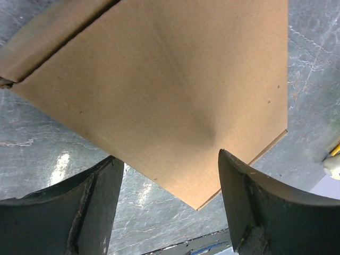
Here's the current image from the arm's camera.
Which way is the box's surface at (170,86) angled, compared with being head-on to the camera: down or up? down
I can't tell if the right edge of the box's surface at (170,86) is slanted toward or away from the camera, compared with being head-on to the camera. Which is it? away
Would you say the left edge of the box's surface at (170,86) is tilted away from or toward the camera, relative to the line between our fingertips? toward
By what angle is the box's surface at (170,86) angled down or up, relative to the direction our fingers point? 9° up
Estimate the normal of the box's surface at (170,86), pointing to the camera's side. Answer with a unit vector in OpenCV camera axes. x=0.49, y=0.56, z=-0.67
